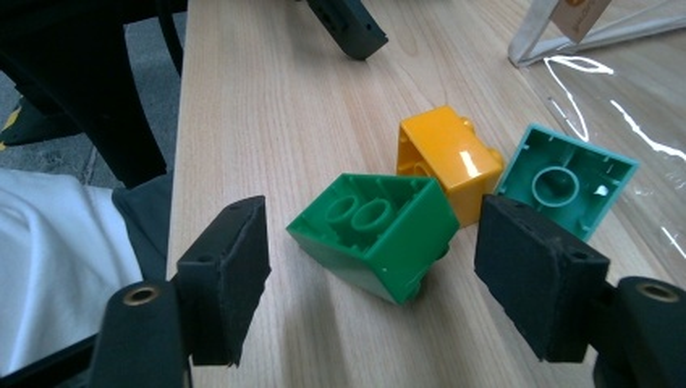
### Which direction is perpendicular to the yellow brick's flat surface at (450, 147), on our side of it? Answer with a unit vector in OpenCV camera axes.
(-0.14, -0.54, -0.83)

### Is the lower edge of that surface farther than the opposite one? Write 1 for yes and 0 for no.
0

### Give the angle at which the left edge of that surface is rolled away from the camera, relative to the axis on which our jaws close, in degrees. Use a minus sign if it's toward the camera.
9

